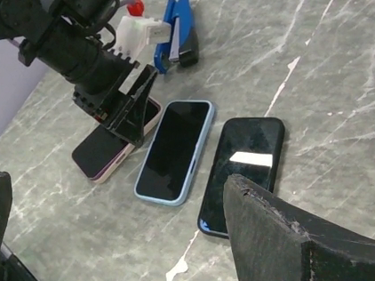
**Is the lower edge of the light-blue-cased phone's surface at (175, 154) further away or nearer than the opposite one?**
Nearer.

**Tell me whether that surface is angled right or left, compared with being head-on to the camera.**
Left.

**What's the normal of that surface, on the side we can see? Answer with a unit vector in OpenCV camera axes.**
x=-0.43, y=-0.48, z=-0.77

